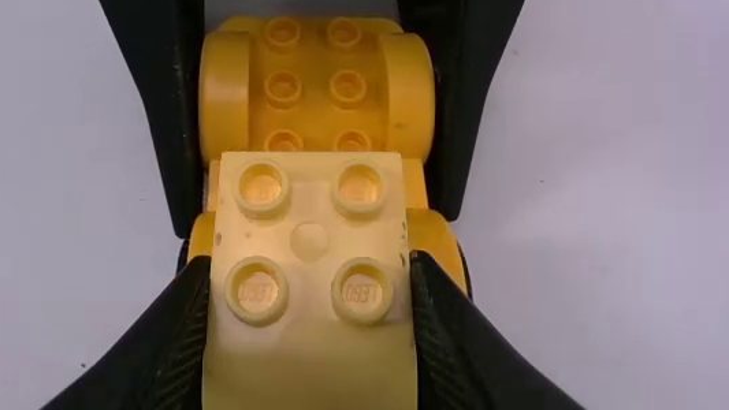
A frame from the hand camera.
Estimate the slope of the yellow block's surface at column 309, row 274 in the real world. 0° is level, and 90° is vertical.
1 degree
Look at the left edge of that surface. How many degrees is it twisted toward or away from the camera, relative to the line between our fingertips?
0 degrees
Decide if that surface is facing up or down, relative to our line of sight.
up
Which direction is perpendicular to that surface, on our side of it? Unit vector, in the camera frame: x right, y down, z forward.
[0.09, -0.27, -0.96]
